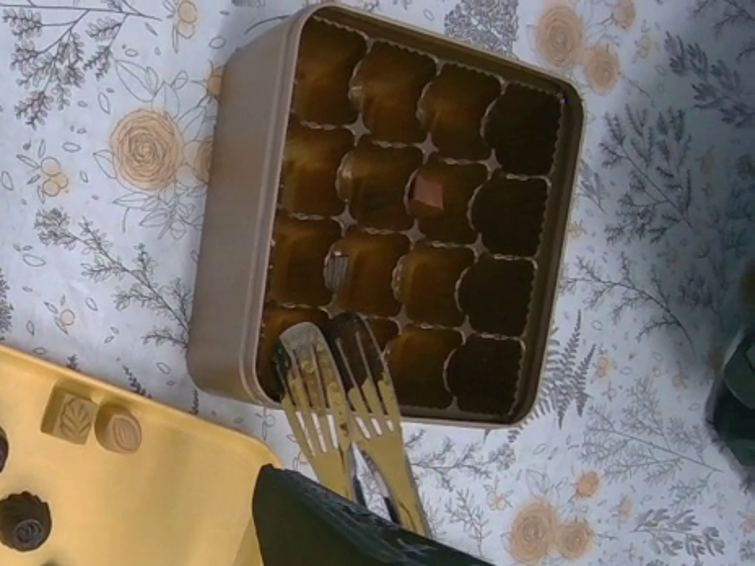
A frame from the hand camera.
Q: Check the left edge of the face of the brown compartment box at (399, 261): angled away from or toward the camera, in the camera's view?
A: toward the camera
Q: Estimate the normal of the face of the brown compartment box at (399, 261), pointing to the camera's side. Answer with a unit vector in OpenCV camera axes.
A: [0.61, -0.02, -0.79]
